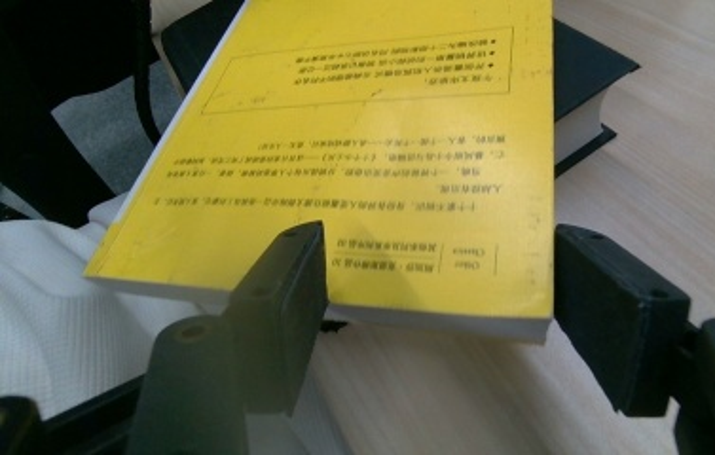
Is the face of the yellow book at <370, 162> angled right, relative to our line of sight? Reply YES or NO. NO
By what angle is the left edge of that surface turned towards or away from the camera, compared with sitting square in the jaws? 14 deg away
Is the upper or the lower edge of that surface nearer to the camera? lower
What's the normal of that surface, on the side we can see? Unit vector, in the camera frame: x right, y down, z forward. [-0.32, -0.47, -0.82]
